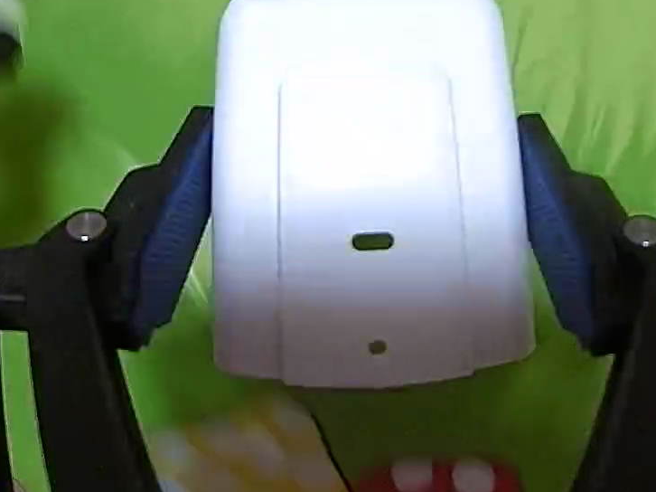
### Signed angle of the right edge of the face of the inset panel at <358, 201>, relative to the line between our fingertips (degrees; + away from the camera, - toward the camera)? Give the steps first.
Normal (right, down, forward): (-0.06, -0.03, -1.00)
Line between the fingertips: (1.00, 0.02, -0.06)
Result: 0

